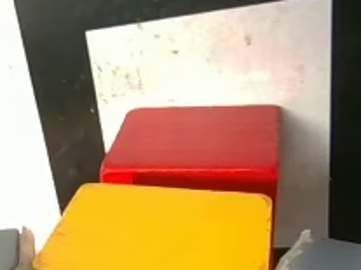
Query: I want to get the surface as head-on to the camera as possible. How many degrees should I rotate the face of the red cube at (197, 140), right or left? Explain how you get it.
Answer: Normal (right, down, forward): x=-0.03, y=-0.94, z=-0.34
Result: Turn it right by 2°.
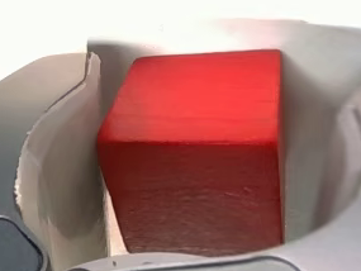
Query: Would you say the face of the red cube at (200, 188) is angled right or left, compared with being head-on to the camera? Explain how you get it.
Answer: Normal (right, down, forward): x=-0.14, y=0.55, z=-0.82
Result: Left.
